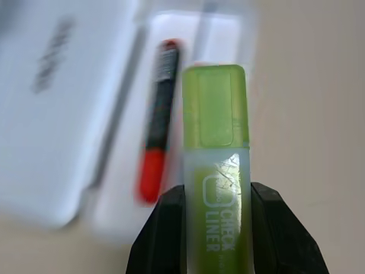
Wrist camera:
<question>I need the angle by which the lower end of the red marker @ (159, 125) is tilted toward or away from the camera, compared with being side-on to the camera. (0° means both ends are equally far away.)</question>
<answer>Toward by 28°.</answer>
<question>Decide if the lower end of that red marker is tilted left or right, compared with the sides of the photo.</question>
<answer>Left.</answer>
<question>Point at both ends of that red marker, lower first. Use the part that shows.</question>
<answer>(146, 202) and (173, 40)</answer>
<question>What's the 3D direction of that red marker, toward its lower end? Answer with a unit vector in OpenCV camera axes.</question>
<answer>(-0.13, 0.90, -0.42)</answer>
